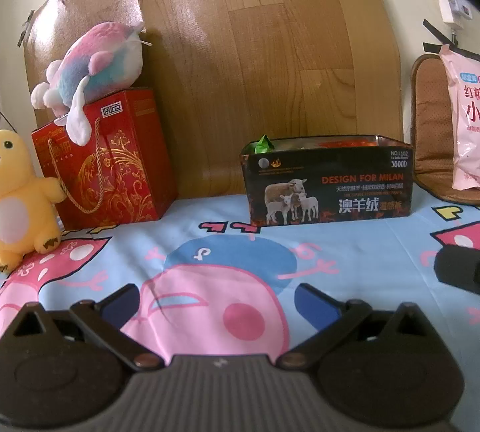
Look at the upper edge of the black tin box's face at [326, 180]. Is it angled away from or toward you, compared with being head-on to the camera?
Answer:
toward
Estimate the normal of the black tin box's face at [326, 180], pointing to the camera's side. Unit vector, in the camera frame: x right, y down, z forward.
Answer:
(-0.14, 0.39, -0.91)
